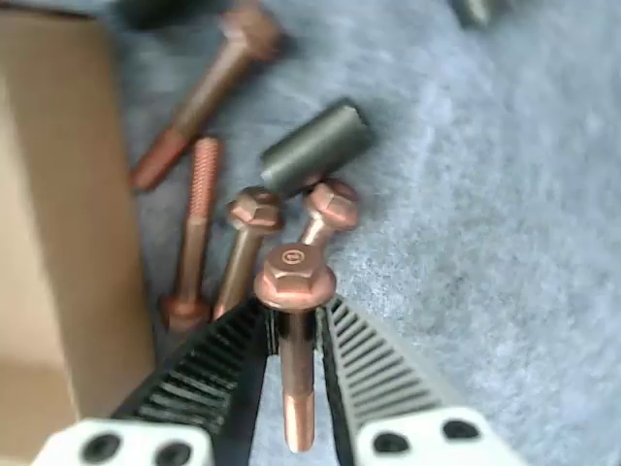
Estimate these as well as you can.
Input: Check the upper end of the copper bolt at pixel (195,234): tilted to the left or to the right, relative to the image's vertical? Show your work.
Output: Ends: upper (211,138); lower (180,332)
Result: to the right
